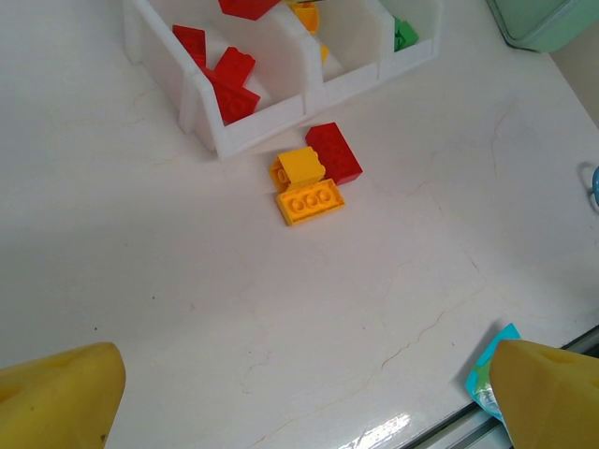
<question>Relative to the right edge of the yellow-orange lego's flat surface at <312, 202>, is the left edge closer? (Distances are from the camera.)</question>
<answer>Yes.</answer>
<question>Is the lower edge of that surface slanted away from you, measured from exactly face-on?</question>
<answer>No.</answer>
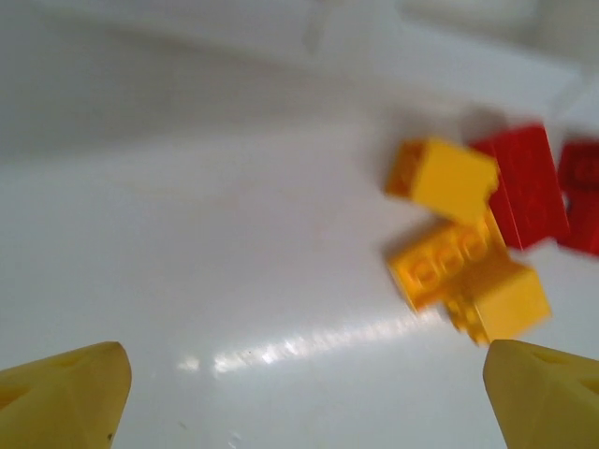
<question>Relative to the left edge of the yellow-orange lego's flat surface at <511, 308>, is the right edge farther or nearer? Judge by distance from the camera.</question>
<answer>Farther.</answer>
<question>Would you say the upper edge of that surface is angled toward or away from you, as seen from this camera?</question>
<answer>Toward.</answer>
